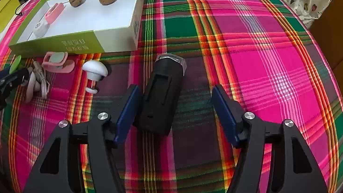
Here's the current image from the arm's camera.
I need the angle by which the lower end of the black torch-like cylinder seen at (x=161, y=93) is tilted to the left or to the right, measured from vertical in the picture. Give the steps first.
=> Ends: lower (x=151, y=133); upper (x=172, y=54)
Result: left by 15 degrees
